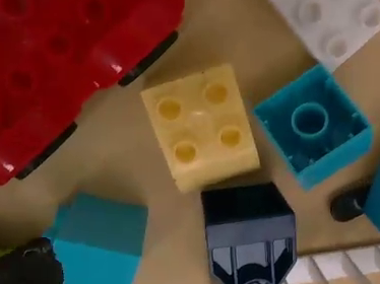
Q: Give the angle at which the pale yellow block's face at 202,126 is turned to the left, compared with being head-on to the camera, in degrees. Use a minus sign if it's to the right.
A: -5
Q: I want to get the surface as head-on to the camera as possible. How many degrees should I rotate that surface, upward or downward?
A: Turn it 16 degrees upward
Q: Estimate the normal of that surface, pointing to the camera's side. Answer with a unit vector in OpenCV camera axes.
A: x=0.05, y=0.31, z=-0.95
